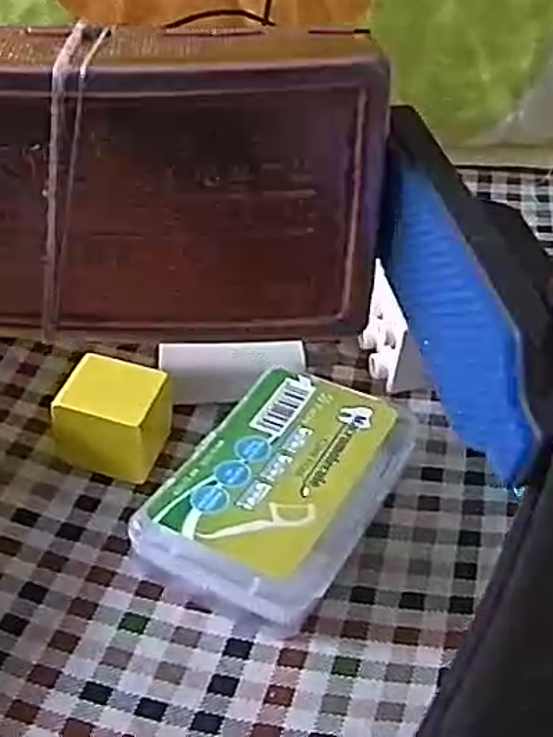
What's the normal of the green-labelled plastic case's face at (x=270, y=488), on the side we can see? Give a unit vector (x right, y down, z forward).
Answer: [0.05, -0.70, -0.71]
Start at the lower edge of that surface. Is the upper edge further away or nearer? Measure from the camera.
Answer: further away
